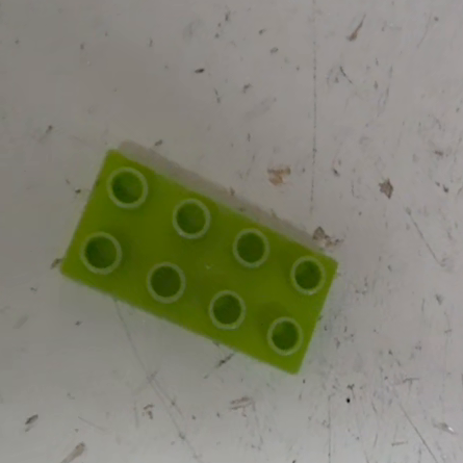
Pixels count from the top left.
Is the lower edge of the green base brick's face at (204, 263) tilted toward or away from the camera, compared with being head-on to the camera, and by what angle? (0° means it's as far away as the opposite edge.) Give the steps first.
Normal (right, down, forward): (0.13, -0.14, -0.98)
Result: Toward by 6°
